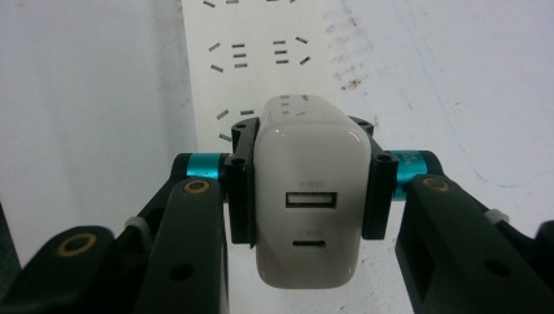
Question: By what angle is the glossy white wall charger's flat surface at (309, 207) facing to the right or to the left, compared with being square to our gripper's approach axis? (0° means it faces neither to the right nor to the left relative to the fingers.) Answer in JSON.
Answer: {"direction": "left", "degrees": 1}

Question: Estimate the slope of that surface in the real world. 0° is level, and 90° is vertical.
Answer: 27°

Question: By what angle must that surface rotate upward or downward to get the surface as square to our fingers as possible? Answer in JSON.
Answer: {"turn": "none", "degrees": 0}

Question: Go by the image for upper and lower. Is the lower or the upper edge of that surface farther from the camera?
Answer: the lower edge

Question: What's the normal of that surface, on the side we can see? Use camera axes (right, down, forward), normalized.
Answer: x=-0.01, y=0.31, z=-0.95

